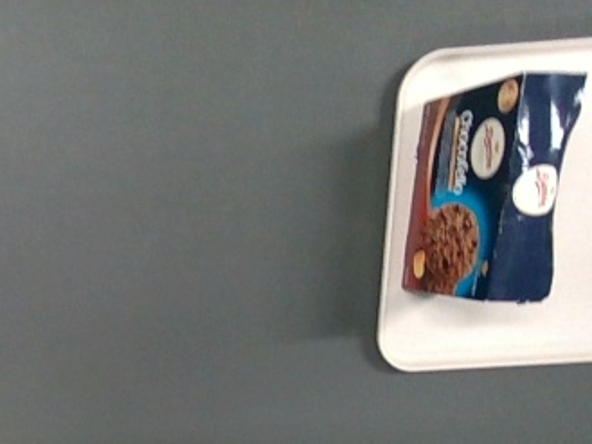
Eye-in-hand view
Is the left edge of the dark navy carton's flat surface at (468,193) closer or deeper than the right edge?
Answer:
Deeper
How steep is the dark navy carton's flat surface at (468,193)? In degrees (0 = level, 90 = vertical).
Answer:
89 degrees
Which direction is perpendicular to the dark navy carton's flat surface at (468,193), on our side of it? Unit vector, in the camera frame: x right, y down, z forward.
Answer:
[-0.94, 0.02, -0.35]
